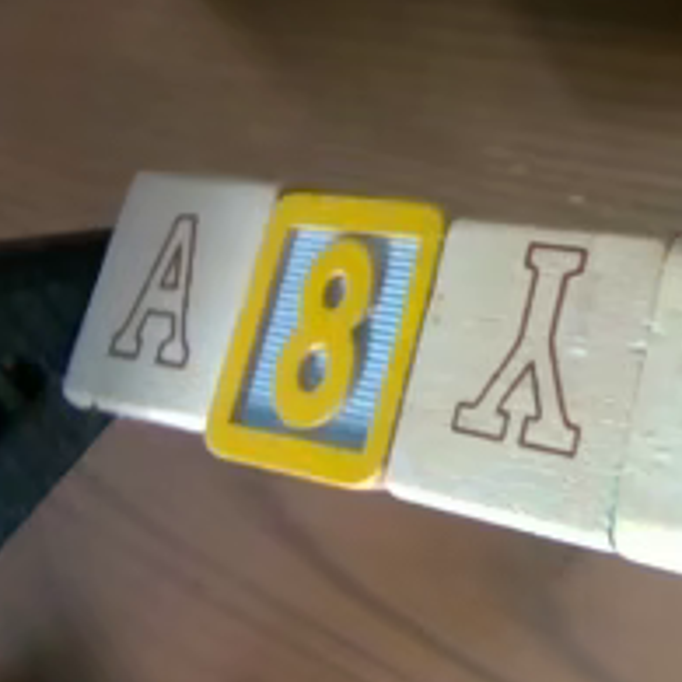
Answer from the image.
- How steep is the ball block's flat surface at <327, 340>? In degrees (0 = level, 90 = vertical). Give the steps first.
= Normal (right, down, forward): x=-0.75, y=-0.18, z=-0.64
Up: x=-0.77, y=0.42, z=-0.48
Result: 36°.
